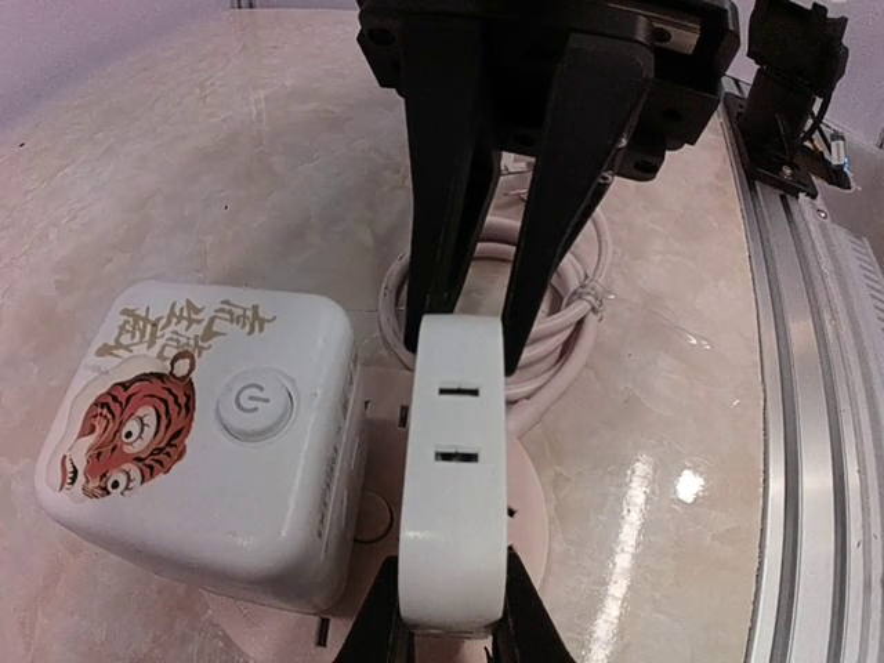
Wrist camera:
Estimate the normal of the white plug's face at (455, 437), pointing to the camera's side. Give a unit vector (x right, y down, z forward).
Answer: x=0.01, y=-0.64, z=-0.77
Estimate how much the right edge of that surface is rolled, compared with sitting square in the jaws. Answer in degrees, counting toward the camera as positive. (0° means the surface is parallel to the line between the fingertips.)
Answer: -2
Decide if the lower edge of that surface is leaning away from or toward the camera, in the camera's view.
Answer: Toward the camera
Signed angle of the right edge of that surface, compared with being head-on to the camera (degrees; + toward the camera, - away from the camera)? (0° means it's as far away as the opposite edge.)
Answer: -2
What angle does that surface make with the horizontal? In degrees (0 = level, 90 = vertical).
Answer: 2°
